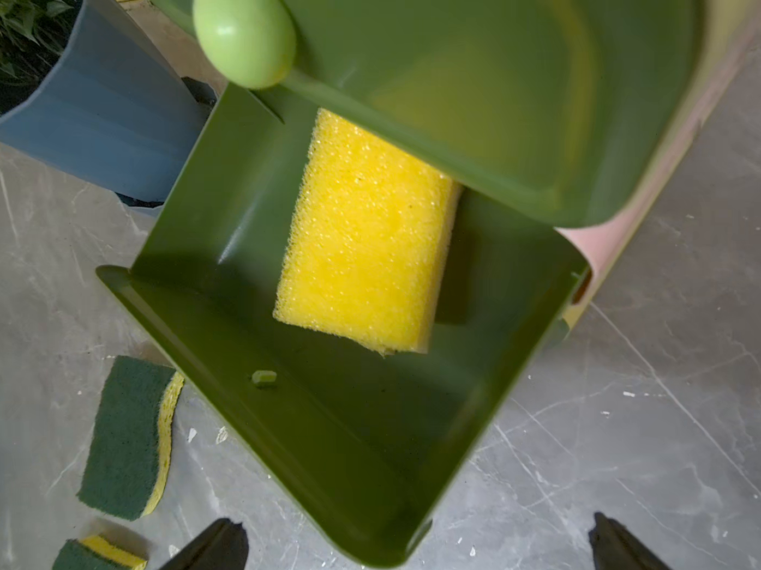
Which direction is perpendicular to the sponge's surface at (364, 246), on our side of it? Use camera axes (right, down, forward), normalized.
(-0.29, -0.17, -0.94)
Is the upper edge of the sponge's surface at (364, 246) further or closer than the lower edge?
further
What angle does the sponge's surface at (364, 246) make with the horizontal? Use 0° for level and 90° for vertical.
10 degrees
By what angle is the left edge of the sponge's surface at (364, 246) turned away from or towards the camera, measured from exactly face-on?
20 degrees away
